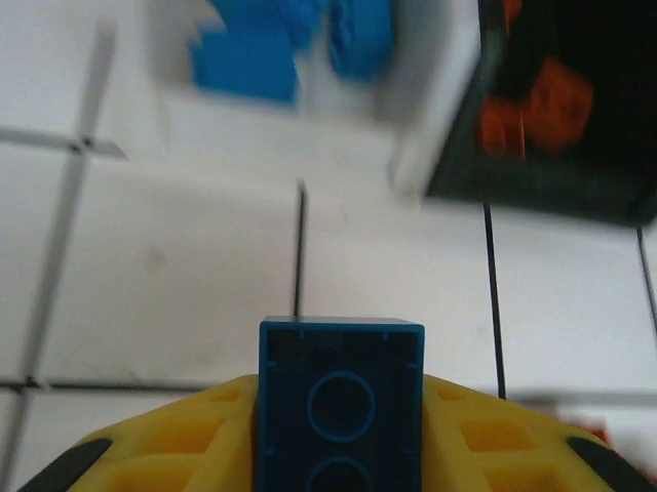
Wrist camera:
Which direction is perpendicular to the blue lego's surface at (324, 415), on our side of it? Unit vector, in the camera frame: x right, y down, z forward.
x=0.09, y=-0.08, z=-0.99
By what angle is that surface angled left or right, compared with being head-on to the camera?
Right by 5°
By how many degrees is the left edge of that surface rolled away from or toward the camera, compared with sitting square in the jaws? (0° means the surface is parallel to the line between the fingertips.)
Toward the camera by 6°
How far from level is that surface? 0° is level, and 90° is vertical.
14°
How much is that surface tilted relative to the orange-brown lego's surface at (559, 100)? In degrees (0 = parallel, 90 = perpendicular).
2°
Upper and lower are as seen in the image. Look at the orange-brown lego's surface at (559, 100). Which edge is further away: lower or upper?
The upper edge
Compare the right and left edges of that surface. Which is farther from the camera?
The right edge
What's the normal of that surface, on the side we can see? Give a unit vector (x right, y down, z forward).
x=0.12, y=-0.10, z=-0.99
